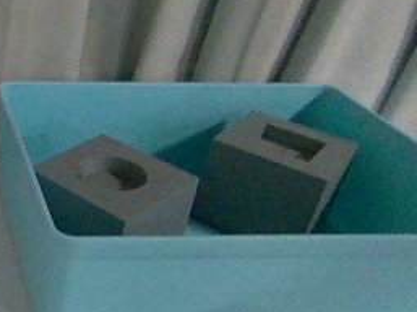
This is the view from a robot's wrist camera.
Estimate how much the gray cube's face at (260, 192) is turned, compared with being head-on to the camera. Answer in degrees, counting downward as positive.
23
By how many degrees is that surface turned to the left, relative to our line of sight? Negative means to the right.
21
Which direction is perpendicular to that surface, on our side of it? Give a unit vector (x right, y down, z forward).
x=-0.39, y=0.33, z=-0.86
